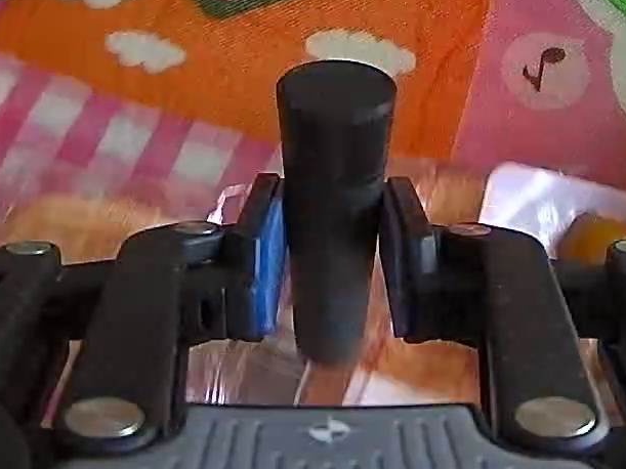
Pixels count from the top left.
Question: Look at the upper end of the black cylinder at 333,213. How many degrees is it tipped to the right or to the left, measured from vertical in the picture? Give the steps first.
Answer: Ends: upper 337,60; lower 328,365
Result: right by 2 deg

